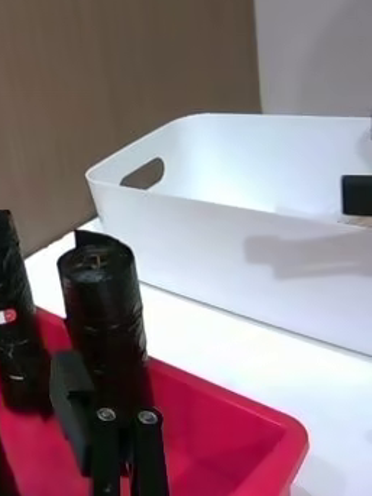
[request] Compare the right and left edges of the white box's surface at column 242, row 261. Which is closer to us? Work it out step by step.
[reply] Normal (right, down, forward): [-0.57, 0.53, -0.63]
Result: right
